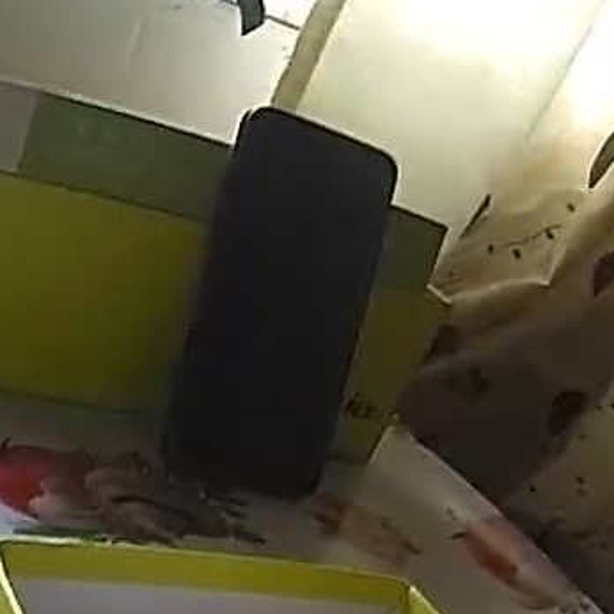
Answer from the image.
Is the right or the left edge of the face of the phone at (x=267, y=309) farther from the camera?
Right
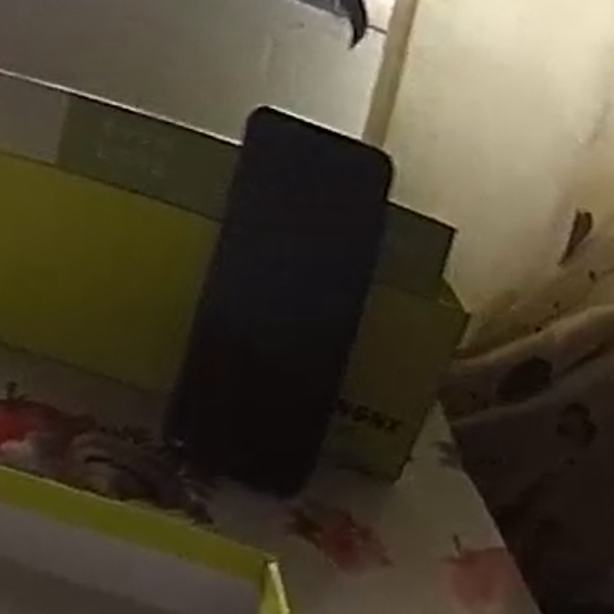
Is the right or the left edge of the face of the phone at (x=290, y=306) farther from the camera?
Right
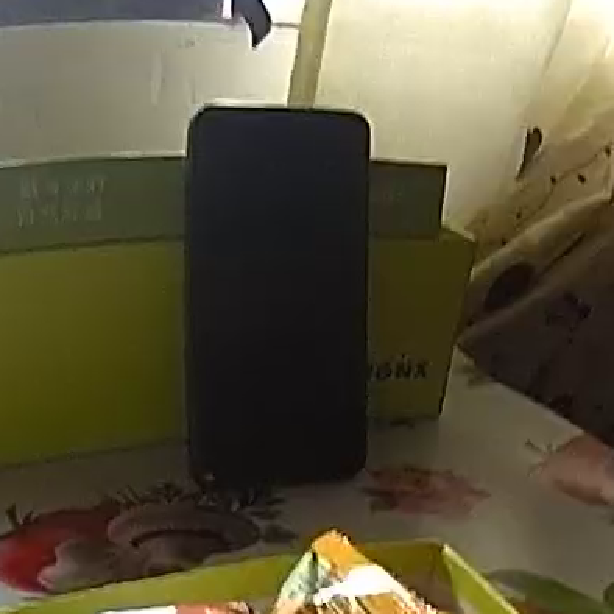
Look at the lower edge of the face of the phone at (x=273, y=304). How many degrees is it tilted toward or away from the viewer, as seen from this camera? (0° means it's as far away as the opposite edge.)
Toward by 4°
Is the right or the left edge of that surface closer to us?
Left
